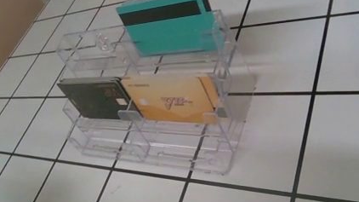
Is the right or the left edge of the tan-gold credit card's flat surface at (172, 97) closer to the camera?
Right.
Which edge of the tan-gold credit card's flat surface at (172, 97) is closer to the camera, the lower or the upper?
Upper.
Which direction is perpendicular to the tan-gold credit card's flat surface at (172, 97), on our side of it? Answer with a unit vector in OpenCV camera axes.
x=-0.42, y=0.67, z=-0.61
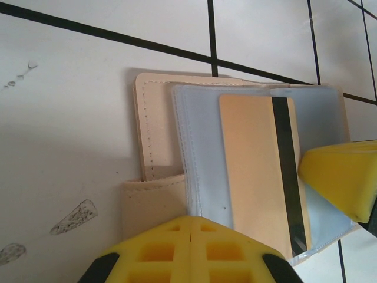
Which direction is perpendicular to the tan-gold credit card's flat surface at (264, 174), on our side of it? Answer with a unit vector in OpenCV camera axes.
x=0.53, y=-0.11, z=-0.84
